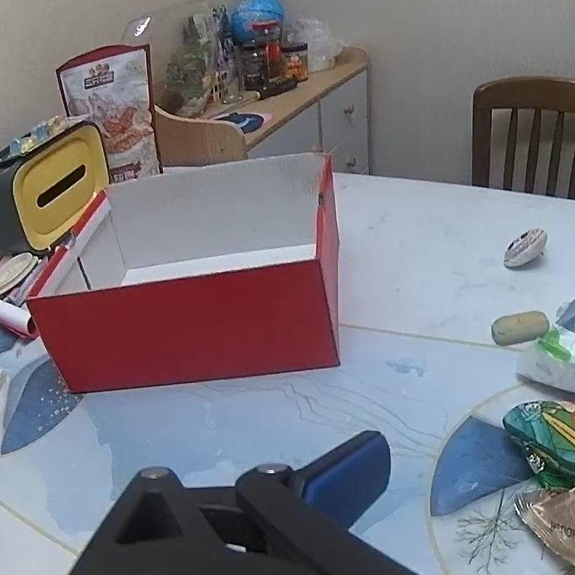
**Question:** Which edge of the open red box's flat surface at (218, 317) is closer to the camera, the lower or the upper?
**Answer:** The upper edge.

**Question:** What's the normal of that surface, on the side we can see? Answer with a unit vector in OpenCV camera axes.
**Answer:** x=-0.06, y=0.61, z=-0.79

